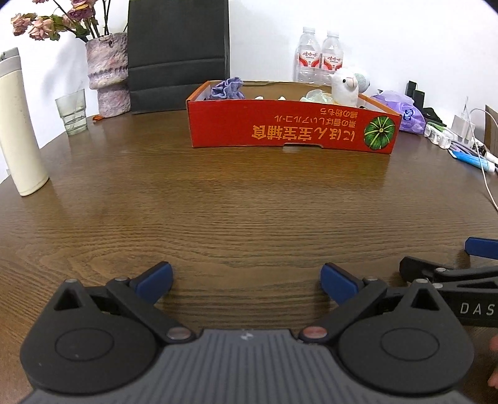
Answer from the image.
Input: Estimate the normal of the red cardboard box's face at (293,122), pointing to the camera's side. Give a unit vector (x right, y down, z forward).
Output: (0.03, 0.60, -0.80)
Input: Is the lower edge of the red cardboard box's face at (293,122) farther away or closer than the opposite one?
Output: farther away
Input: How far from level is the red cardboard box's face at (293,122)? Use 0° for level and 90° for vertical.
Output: 90 deg
